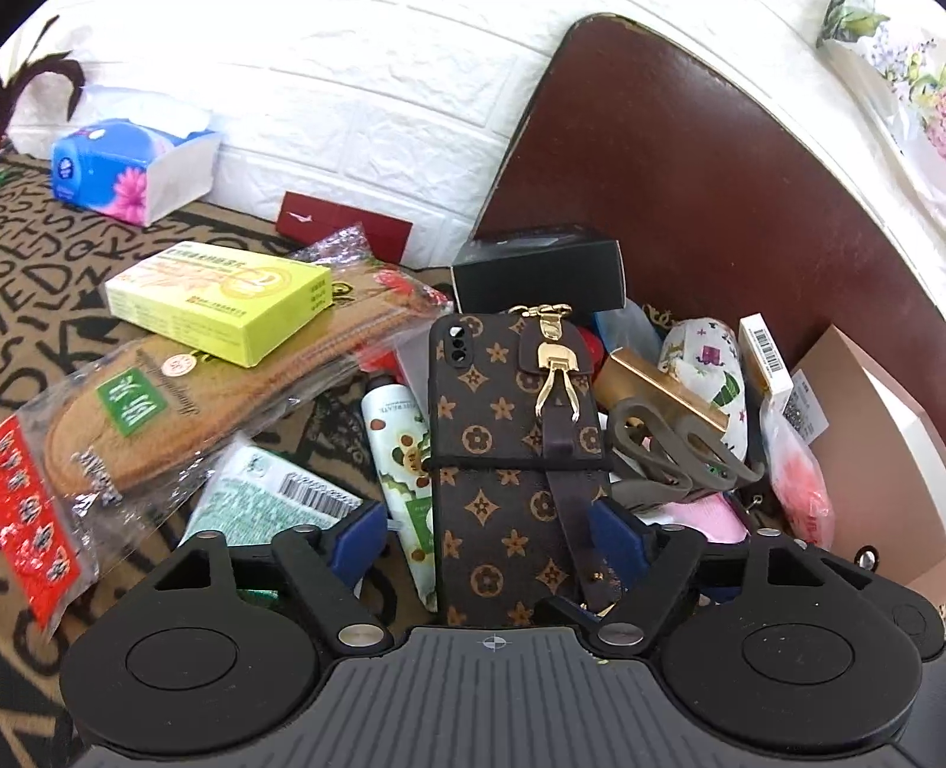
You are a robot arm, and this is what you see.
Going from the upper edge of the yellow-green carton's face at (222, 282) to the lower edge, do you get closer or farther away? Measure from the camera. closer
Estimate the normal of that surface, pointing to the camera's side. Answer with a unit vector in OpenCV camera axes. (0.15, -0.79, -0.60)
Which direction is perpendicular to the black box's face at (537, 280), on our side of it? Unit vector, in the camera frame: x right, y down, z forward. (-0.07, 0.40, -0.91)
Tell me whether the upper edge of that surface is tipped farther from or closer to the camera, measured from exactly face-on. closer
